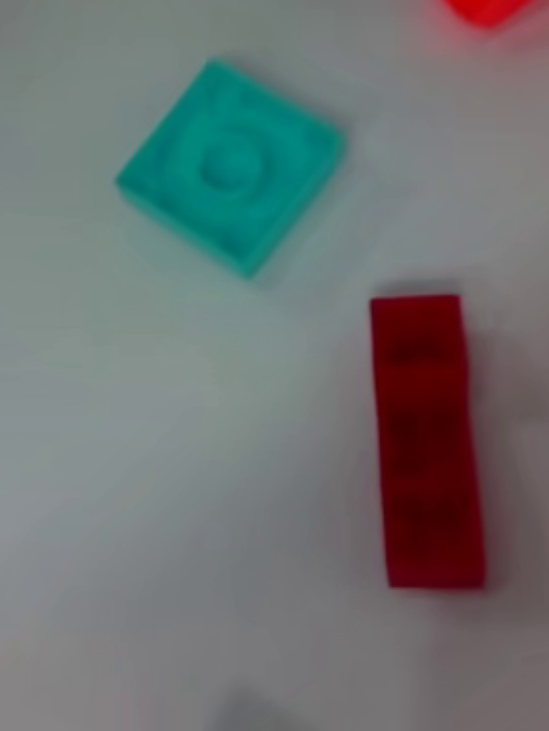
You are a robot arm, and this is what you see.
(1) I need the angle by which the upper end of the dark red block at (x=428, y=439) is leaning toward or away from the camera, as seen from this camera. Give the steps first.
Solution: Ends: upper (x=419, y=294); lower (x=438, y=590)
Axis, lower to upper (right, down, forward): [-0.01, -0.97, 0.24]
Result: 10° away from the camera
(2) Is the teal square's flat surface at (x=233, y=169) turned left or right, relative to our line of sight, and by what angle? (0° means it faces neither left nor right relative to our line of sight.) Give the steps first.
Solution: Normal (right, down, forward): [-0.07, -0.23, -0.97]
Result: 6° left
